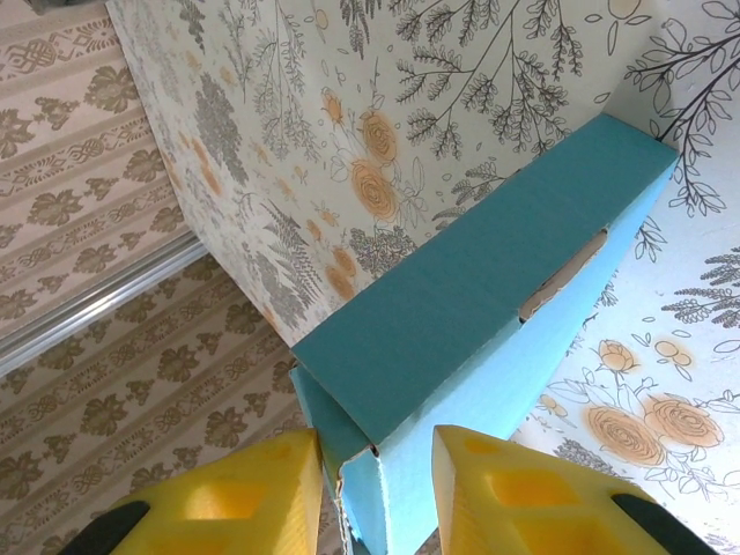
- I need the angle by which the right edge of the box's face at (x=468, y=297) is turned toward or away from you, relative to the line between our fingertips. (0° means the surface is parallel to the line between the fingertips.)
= away by 1 deg
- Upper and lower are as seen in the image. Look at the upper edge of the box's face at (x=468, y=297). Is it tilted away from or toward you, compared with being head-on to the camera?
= away
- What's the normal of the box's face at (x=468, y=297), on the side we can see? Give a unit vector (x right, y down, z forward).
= [-0.01, -0.59, -0.81]
